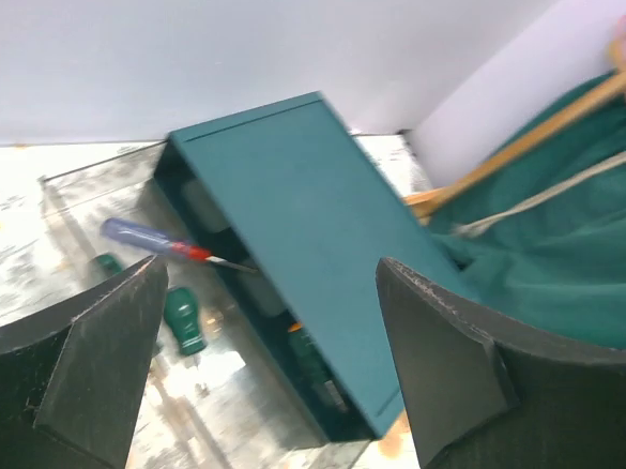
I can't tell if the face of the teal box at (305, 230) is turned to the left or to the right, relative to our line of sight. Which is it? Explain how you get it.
Normal (right, down, forward): x=0.54, y=-0.43, z=-0.72
Result: right
